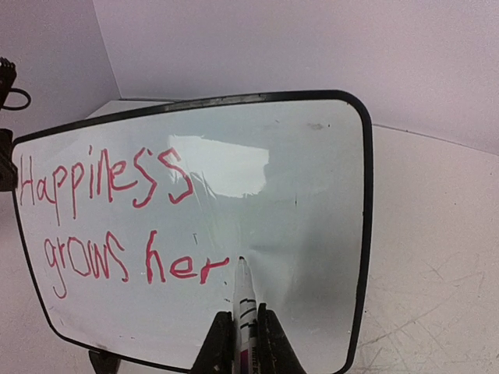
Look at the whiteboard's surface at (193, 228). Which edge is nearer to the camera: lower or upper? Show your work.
Normal (right, down, forward): (-0.13, 0.15, -0.98)
Result: upper

